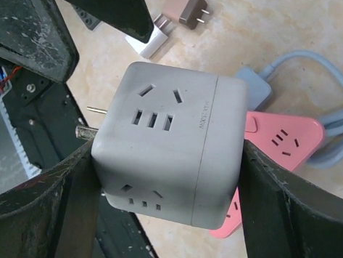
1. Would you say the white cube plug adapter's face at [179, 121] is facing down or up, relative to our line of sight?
up
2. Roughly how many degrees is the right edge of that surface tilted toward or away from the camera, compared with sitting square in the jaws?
0°
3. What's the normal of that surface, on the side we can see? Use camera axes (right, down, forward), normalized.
(-0.02, -0.59, -0.81)
